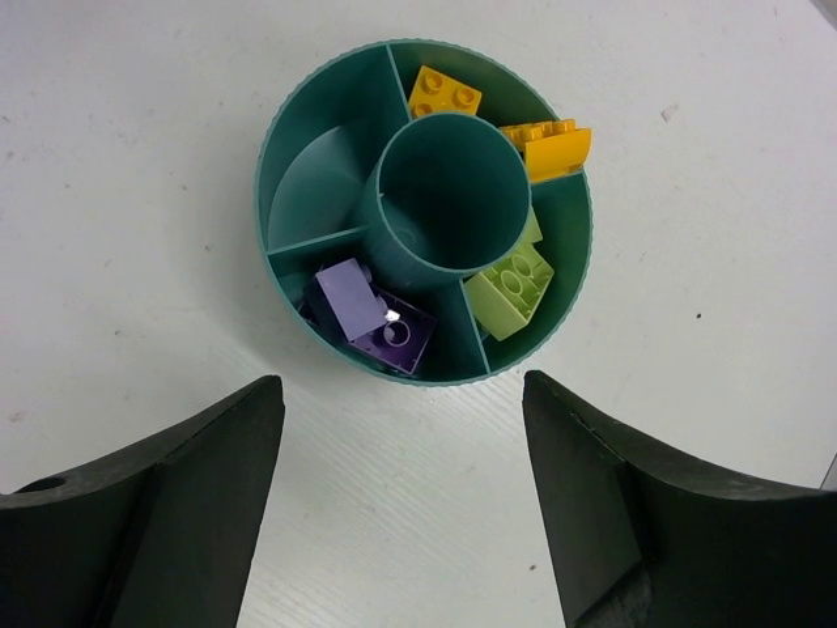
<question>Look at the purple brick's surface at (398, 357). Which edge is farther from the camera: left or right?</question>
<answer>right</answer>
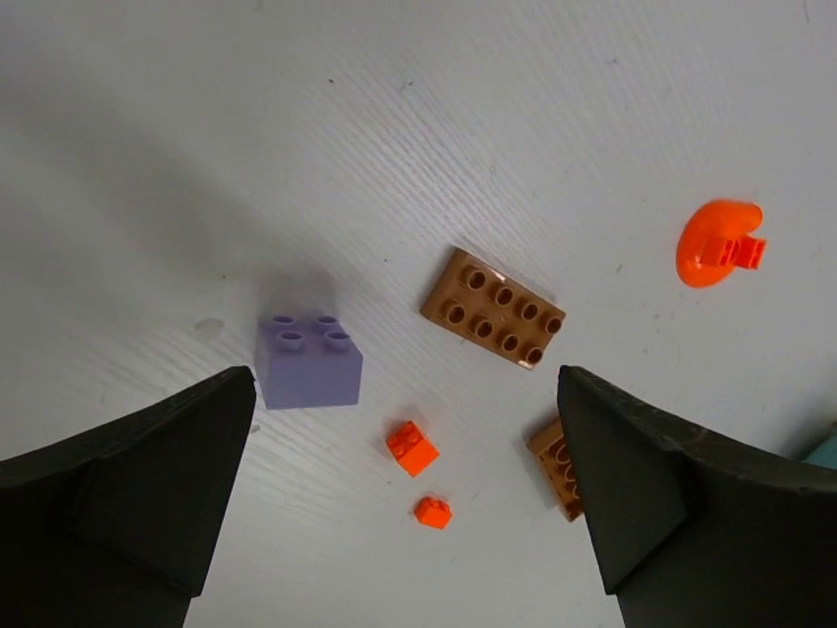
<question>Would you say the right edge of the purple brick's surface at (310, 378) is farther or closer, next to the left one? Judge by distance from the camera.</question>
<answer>farther</answer>
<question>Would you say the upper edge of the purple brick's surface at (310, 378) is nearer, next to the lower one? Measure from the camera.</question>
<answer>yes</answer>
